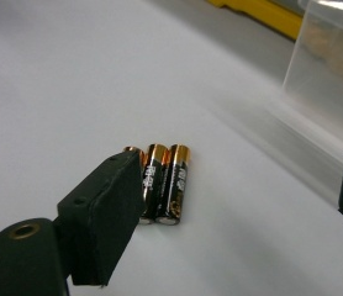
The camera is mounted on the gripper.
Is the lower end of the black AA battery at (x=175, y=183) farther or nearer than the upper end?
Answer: nearer
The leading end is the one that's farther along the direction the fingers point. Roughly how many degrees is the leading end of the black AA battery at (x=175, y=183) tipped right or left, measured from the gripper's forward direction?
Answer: right by 5°
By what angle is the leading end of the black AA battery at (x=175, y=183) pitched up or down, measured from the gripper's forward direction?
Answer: up by 37°
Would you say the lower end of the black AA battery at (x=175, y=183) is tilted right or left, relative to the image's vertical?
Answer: left
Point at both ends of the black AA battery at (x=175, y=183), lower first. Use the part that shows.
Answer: (x=167, y=224) and (x=182, y=145)
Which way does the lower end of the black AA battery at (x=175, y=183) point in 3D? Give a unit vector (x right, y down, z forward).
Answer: x=-0.17, y=0.81, z=-0.56
